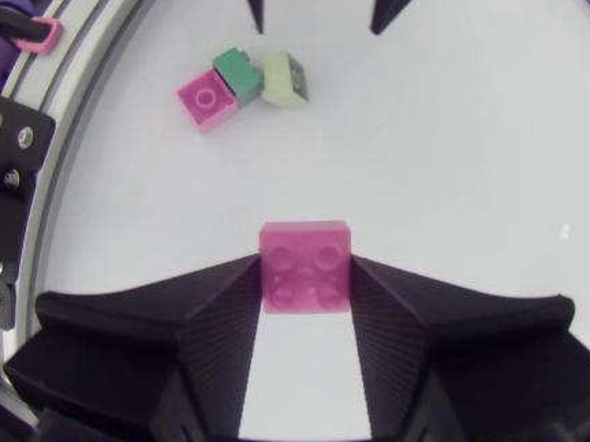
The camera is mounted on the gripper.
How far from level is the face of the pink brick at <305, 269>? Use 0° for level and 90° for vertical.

15 degrees

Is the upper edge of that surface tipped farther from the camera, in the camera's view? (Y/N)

N

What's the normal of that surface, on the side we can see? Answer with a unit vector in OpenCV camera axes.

x=-0.02, y=0.20, z=-0.98

